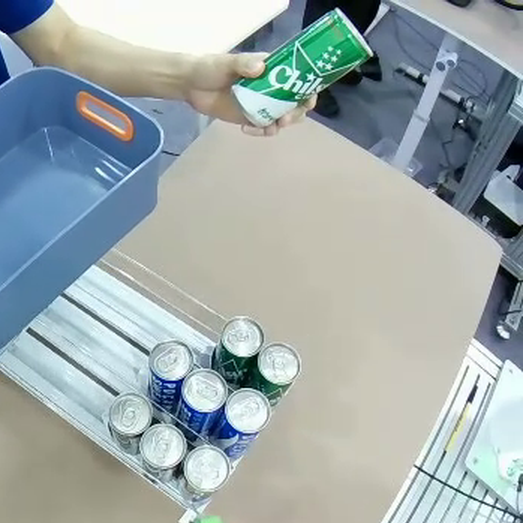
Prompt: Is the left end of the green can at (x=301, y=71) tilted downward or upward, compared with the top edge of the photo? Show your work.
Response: Ends: left (x=244, y=114); right (x=357, y=29)
Result: Down

